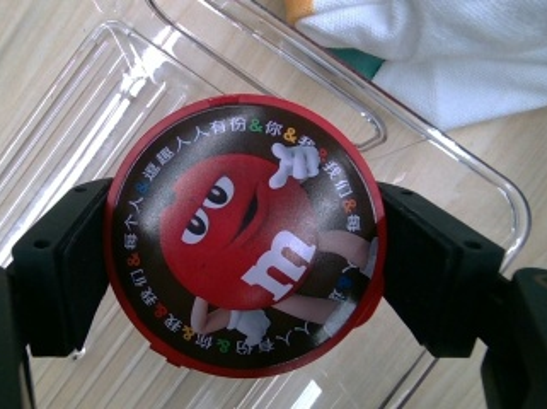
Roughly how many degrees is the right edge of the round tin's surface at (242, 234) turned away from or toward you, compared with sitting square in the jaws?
toward by 3°
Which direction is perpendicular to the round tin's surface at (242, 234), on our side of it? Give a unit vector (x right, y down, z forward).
(0.10, -0.02, -0.99)
